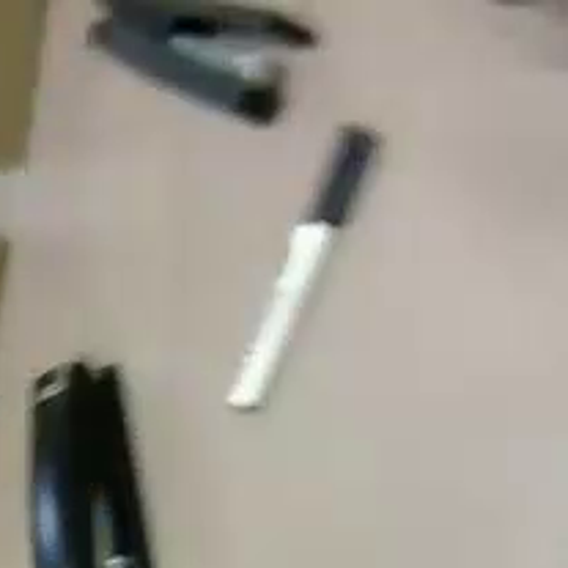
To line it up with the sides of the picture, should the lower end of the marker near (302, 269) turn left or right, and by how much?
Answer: Turn it 24° right
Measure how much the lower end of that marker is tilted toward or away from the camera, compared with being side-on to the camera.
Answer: 0°
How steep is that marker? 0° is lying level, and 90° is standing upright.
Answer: 1°
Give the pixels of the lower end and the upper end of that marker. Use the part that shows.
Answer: (237, 410) and (364, 128)
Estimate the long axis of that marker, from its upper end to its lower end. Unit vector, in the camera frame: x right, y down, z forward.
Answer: (-0.42, 0.91, 0.02)
